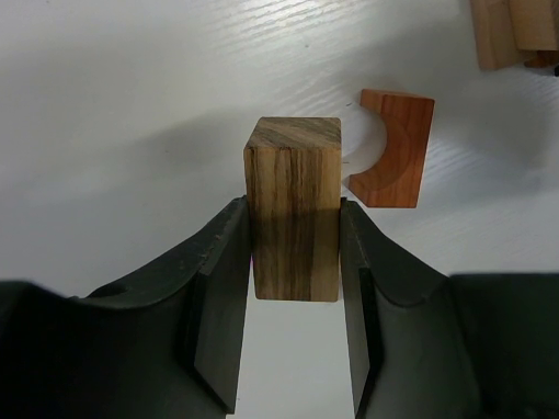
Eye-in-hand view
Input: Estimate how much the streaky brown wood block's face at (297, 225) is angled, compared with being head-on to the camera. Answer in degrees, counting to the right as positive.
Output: -5
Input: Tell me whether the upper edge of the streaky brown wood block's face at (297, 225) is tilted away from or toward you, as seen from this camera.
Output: toward me
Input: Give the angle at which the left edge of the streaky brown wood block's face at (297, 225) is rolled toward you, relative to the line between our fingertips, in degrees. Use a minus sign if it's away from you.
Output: -3
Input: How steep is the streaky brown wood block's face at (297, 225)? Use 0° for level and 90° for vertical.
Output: 20 degrees
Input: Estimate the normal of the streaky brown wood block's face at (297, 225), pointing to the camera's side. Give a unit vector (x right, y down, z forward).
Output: x=-0.11, y=0.51, z=-0.85
